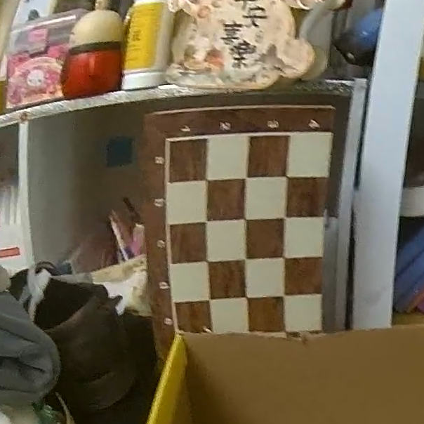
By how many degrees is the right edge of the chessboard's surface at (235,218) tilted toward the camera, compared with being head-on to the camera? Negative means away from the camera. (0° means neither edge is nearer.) 8
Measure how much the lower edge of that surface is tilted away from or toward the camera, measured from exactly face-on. away by 13 degrees
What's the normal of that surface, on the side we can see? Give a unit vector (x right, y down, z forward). (-0.18, 0.22, -0.96)
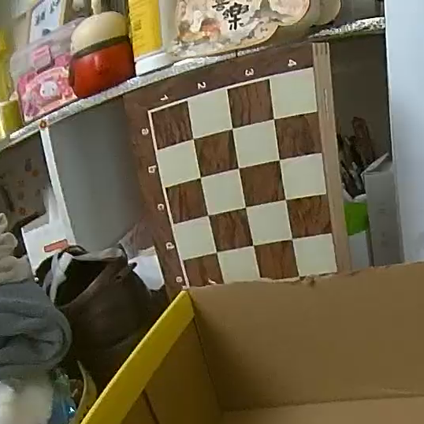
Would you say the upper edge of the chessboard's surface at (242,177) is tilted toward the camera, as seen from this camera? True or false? true
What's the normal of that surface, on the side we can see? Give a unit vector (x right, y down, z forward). (-0.38, 0.28, -0.88)
